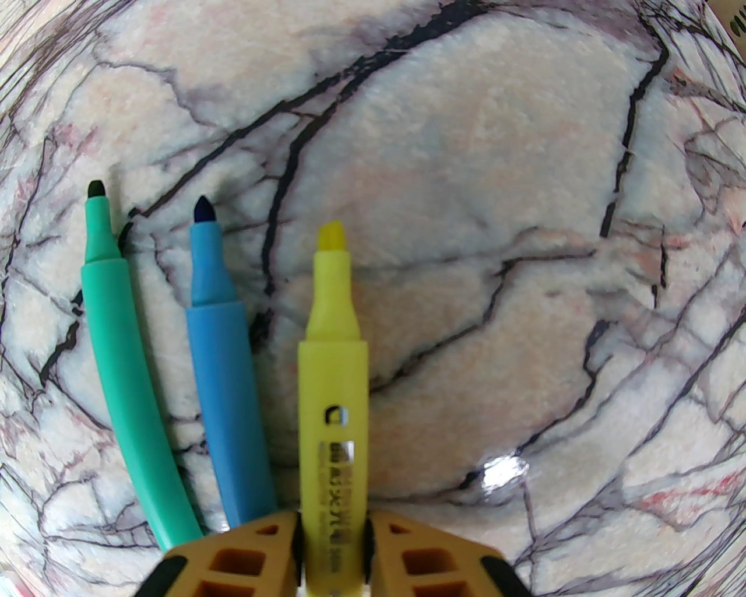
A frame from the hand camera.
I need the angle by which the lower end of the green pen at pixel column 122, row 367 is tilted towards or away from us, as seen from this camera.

Away by 6 deg.

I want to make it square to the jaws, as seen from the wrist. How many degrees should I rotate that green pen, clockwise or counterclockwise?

Turn it CW by 12 deg.

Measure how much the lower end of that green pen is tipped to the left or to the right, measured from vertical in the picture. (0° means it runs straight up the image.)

Right by 14 deg.

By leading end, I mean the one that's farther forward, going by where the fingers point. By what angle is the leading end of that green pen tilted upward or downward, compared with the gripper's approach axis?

Up by 65 deg.

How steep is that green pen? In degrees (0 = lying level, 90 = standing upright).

0 deg.

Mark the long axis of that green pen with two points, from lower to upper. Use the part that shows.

column 185, row 544 and column 95, row 180

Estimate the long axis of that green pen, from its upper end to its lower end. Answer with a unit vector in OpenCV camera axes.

(0.19, 0.98, 0.05)

